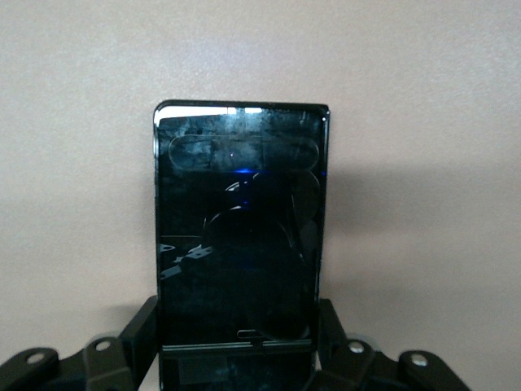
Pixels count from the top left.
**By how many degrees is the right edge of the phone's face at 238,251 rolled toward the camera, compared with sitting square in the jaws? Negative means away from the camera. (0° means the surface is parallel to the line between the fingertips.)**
-3

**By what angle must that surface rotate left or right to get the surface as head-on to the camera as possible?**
0 deg

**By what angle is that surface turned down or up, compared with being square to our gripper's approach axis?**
down by 2 deg

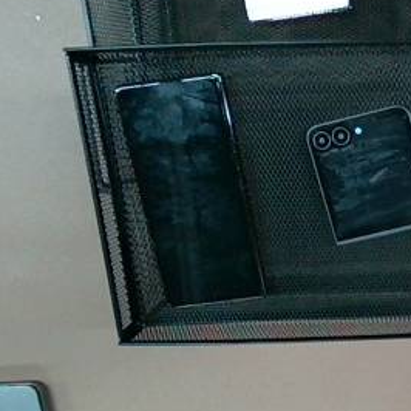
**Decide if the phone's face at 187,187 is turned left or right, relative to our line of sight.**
left

